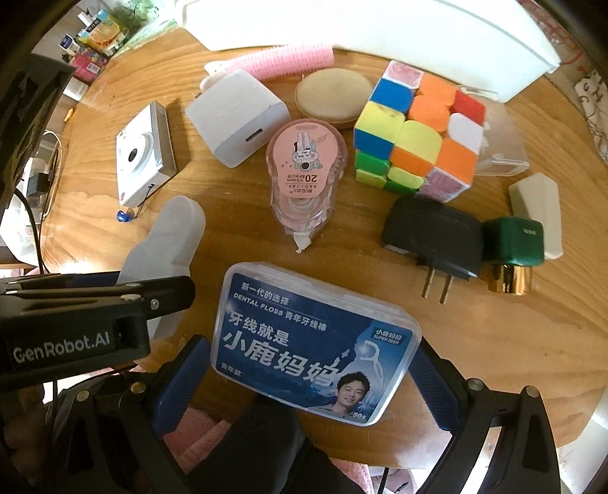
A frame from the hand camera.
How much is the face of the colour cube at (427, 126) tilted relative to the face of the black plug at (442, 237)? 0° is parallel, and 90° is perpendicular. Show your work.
Normal (right, down, forward): (-0.17, -0.05, -0.98)
Other normal: (-0.21, -0.12, -0.97)
Result: 5 degrees
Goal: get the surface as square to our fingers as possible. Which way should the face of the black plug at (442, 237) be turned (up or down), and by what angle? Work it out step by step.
Normal (right, down, forward): (-0.21, -0.12, -0.97)
Fingers: (0.01, -0.17, 0.99)
Result: turn it down by 17 degrees
